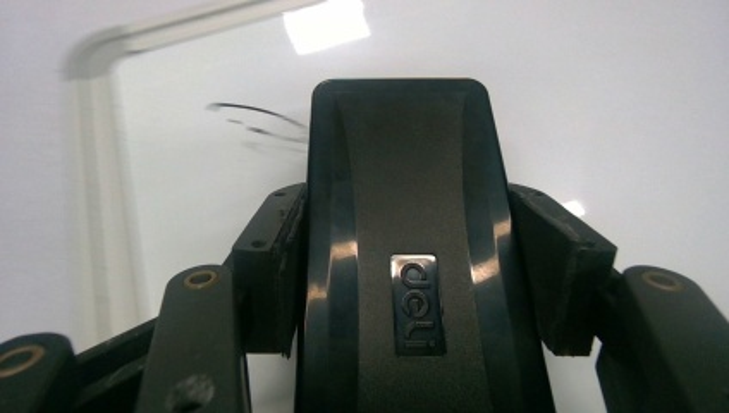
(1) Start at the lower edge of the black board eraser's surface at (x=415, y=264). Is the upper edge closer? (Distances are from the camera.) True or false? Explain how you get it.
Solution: Normal (right, down, forward): x=0.00, y=-0.43, z=-0.90
Result: false
